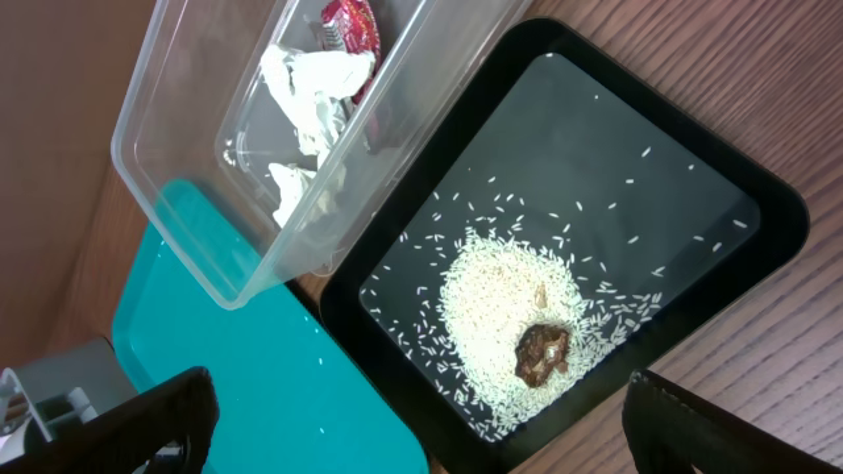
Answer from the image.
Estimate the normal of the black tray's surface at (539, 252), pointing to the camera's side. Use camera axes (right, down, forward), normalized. (-0.47, 0.13, -0.87)
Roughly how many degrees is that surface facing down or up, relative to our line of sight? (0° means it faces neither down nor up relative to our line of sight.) Down by 10 degrees.
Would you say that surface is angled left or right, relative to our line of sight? Left.
